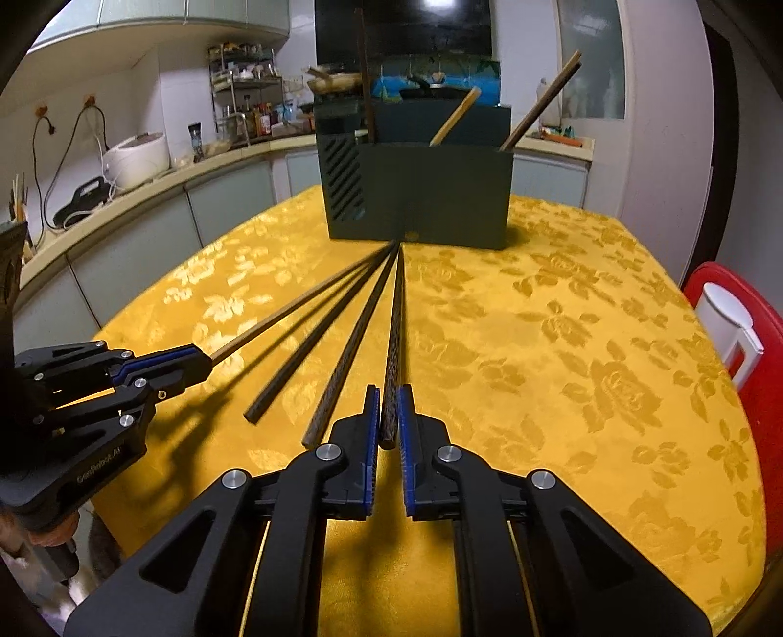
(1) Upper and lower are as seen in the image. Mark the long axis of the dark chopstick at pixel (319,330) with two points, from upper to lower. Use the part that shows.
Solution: (394,243) and (248,421)
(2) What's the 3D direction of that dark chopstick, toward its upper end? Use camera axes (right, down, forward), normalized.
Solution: x=0.34, y=-0.58, z=0.74
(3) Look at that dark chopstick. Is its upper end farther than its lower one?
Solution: yes
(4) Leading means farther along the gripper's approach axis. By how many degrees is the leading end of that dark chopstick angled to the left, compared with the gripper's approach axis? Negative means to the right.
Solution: -22
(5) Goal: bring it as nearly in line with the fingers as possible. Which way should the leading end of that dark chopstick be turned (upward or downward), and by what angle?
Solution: turn it 24° downward
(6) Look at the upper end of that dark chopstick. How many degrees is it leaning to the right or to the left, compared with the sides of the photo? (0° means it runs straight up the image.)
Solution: 39° to the right
